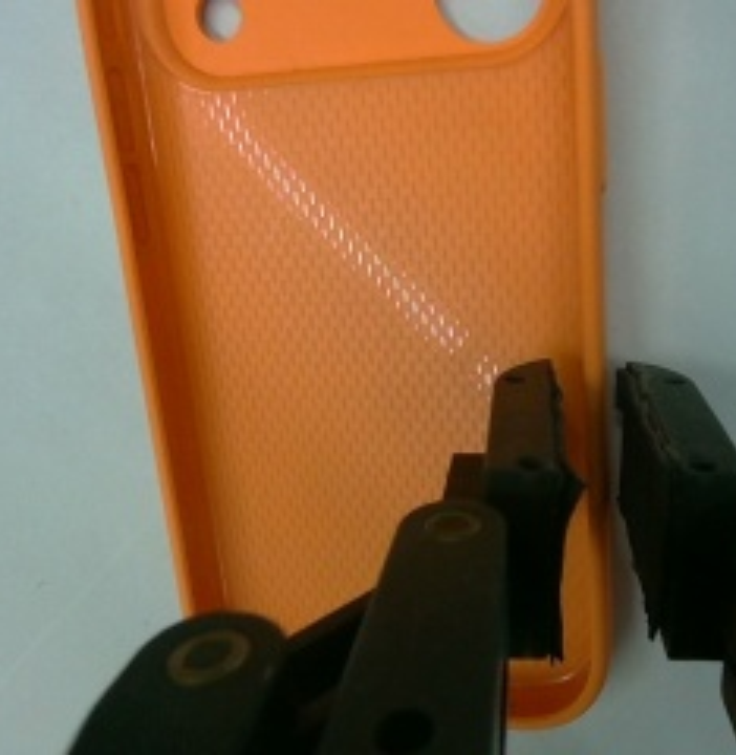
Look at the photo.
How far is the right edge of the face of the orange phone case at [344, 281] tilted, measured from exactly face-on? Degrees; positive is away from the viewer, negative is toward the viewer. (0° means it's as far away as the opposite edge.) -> -22
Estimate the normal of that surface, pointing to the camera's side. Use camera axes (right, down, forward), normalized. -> (-0.34, 0.22, -0.91)
